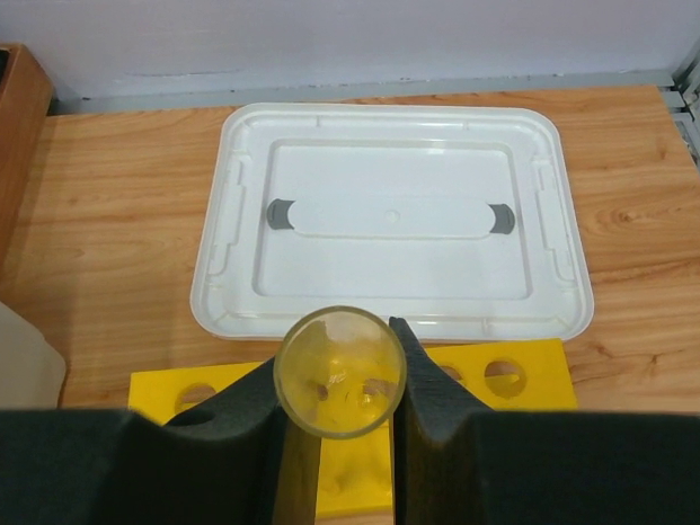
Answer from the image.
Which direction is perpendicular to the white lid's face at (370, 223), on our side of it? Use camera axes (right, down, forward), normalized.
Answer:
[-0.02, -0.45, -0.89]
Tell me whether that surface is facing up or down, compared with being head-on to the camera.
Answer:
Up
